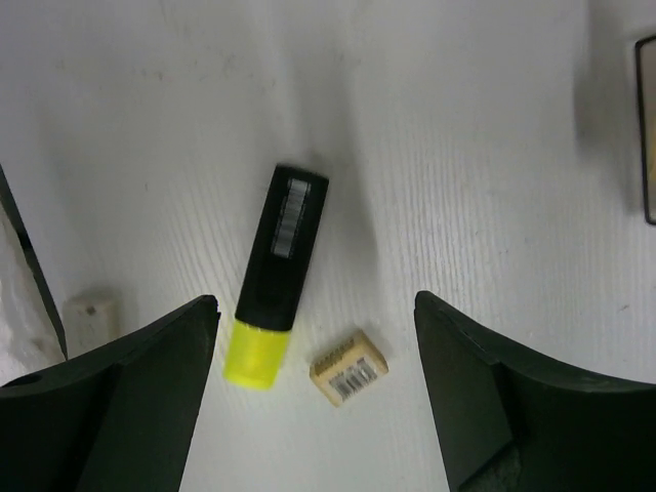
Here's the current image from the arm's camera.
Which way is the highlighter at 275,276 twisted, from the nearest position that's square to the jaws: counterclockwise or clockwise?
Clockwise.

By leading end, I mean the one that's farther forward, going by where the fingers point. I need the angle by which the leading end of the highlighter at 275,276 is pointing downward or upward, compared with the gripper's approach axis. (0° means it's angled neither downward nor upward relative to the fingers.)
50 degrees upward.

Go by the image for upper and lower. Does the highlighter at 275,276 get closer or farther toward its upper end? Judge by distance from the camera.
Closer.

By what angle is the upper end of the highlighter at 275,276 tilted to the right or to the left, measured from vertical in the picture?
14 degrees to the right.

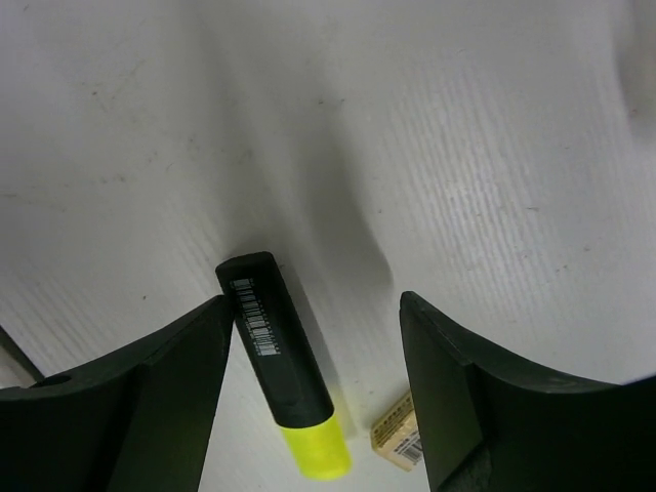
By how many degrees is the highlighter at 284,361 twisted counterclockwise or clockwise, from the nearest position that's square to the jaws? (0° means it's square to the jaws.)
21 degrees counterclockwise.

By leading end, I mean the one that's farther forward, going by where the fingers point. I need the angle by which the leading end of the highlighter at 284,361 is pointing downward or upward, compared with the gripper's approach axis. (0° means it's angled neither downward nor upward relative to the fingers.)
55 degrees upward.

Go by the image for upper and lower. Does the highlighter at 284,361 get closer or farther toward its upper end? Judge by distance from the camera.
Closer.

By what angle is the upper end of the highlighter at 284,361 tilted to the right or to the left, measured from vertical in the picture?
22 degrees to the left.

